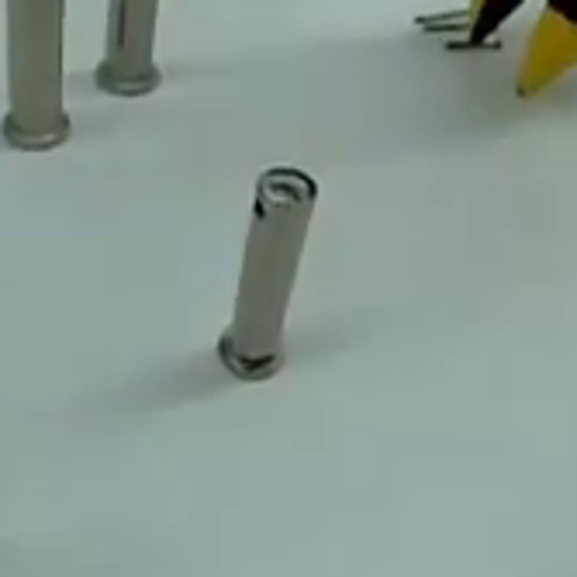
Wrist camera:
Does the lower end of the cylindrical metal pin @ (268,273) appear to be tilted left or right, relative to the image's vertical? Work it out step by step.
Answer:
Ends: lower (245,378); upper (291,168)
Result: Left
